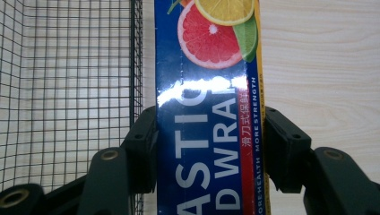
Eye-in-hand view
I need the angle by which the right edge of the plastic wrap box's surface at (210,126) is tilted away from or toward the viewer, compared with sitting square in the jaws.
0°.
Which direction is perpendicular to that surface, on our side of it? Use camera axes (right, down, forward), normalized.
[0.00, -0.12, -0.99]
